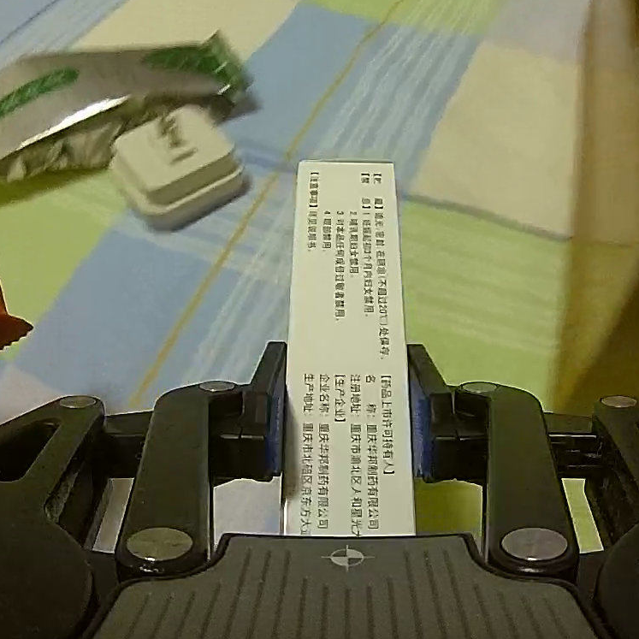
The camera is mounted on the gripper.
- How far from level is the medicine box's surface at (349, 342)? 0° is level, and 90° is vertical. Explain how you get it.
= Normal (right, down, forward): x=-0.03, y=-0.46, z=-0.89
Up: x=-0.02, y=-0.54, z=-0.84
Result: 5°
